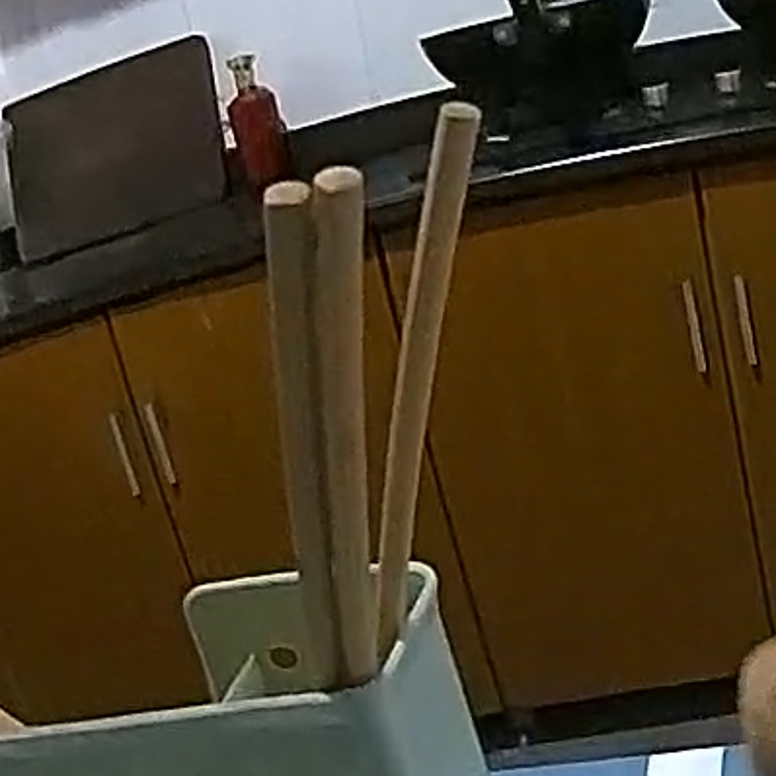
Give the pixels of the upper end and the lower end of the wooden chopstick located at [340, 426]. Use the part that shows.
[334, 166] and [361, 686]
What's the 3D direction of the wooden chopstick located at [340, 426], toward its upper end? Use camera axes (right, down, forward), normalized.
[-0.02, -0.78, -0.63]
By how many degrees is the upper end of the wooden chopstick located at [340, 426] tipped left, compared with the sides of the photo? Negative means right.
3
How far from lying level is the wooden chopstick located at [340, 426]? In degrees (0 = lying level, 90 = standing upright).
62°
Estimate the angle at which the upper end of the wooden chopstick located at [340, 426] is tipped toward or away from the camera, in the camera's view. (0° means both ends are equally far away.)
43° toward
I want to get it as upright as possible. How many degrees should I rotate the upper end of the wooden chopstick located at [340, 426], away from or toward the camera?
Turn it 27° away from the camera
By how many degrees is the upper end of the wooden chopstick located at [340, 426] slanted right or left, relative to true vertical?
10° right
